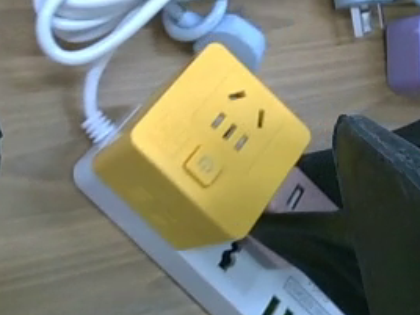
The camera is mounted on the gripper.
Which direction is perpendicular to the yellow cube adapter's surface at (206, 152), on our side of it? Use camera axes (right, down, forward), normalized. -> [0.42, -0.18, -0.89]
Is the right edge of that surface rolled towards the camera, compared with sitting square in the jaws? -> no
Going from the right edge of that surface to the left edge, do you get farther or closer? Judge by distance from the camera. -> closer
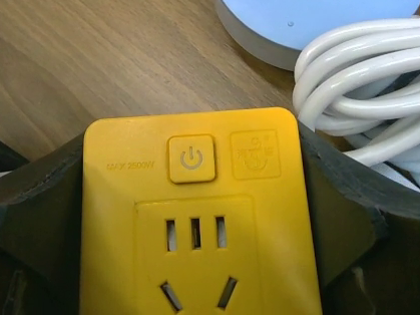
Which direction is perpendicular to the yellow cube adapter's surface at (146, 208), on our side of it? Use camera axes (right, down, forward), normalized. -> [-0.01, -0.19, -0.98]
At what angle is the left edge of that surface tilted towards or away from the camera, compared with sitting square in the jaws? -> 0°
